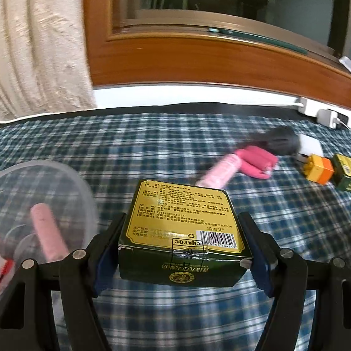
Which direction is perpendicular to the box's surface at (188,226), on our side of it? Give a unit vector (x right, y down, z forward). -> x=0.12, y=-0.84, z=-0.53
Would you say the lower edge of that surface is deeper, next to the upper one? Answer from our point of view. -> No.
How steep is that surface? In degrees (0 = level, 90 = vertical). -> 13 deg.
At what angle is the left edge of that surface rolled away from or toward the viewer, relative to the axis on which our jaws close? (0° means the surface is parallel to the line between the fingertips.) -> 8 deg toward.
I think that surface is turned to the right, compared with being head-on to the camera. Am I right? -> Yes.
